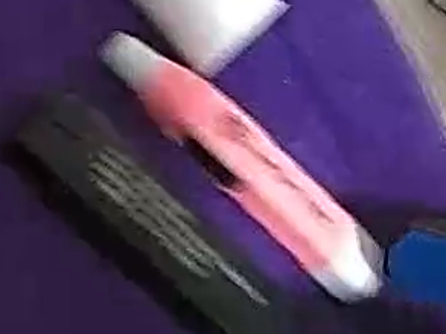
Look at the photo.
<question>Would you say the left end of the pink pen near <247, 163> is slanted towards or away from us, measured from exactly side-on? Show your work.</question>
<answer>Ends: left <111, 36>; right <374, 296>
Axis, right to left (right, down, forward): [-0.72, -0.65, -0.23]
Result: towards</answer>
